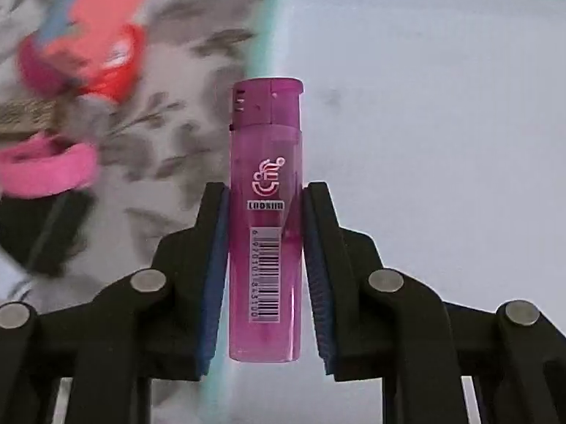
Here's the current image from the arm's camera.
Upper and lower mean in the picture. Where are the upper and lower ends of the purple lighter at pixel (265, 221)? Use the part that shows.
(264, 77) and (265, 363)
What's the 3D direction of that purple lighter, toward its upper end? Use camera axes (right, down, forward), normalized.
[-0.01, -1.00, 0.03]
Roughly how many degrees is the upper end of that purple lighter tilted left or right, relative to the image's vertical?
0°
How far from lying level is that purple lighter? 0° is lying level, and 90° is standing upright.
11°
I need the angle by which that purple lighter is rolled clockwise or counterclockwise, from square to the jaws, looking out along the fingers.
0°
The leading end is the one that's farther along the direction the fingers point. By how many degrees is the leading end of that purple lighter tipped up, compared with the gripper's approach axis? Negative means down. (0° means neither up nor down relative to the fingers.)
57
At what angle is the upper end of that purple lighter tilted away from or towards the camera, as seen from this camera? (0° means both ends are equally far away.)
Away from the camera by 1°
